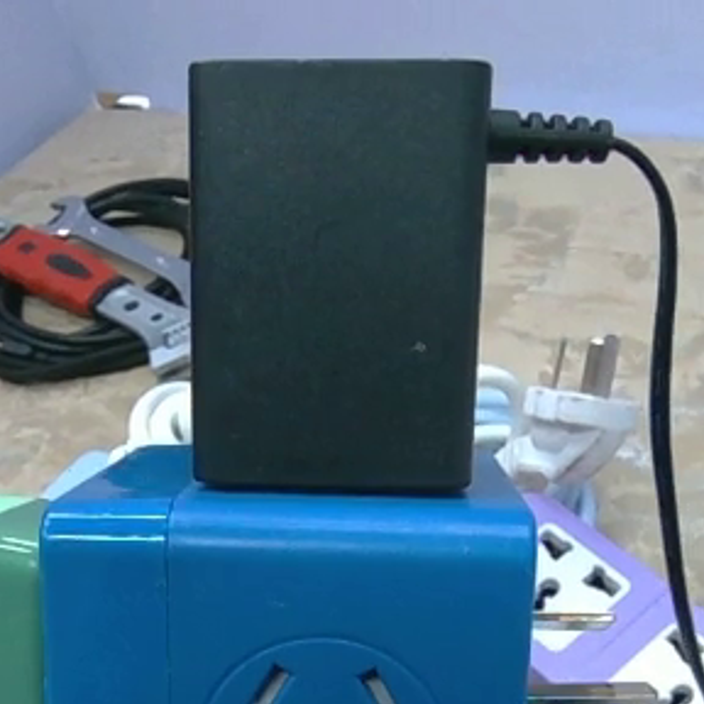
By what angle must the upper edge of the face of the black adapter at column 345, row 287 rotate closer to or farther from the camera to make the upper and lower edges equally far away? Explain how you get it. Normal (right, down, forward): [-0.01, -0.01, -1.00]
Result: Turn it closer to the camera by 4 deg
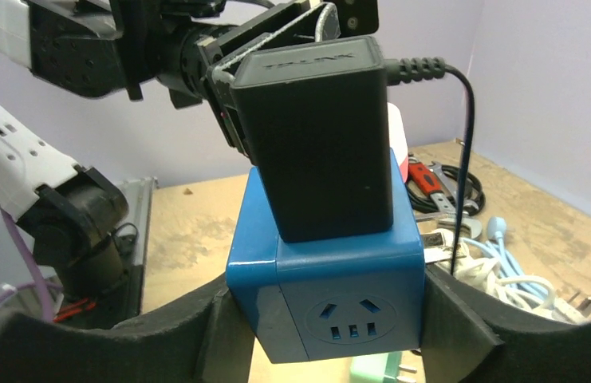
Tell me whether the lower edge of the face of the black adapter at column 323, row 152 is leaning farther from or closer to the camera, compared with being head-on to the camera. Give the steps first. Normal (right, down, forward): [-0.06, 0.57, -0.82]
Result: Farther
